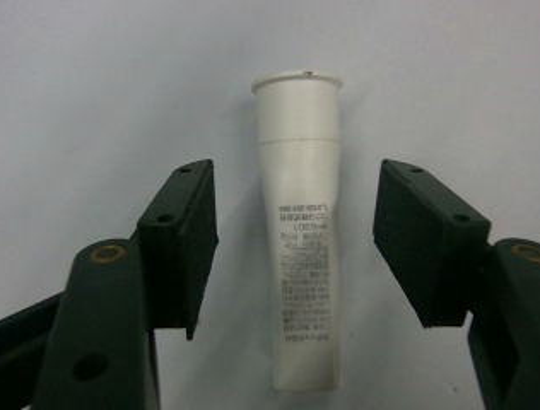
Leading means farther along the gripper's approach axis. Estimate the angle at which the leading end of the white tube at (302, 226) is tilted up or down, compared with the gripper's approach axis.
up by 75 degrees
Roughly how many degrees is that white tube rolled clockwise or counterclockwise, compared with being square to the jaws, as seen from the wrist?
counterclockwise by 4 degrees
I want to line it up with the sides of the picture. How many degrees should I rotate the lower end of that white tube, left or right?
turn it left by 3 degrees
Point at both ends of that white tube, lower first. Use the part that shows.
(311, 388) and (293, 71)
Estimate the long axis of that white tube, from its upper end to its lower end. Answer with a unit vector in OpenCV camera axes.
[0.06, 1.00, 0.04]
